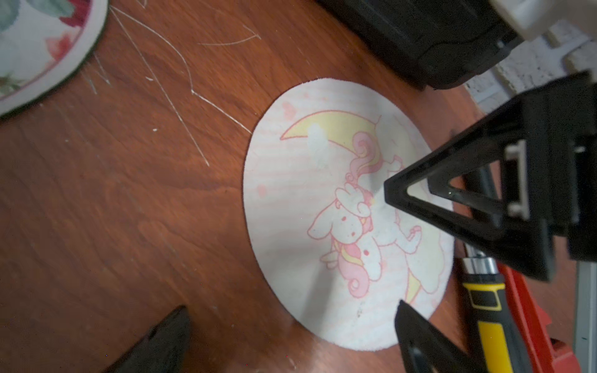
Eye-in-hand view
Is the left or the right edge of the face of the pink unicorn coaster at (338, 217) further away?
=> The right edge.
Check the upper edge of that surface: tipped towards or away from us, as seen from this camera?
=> Away from us.
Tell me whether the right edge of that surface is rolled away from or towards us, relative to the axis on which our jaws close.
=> Away from us.
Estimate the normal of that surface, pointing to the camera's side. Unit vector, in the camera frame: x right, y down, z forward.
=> (0.38, -0.26, -0.89)
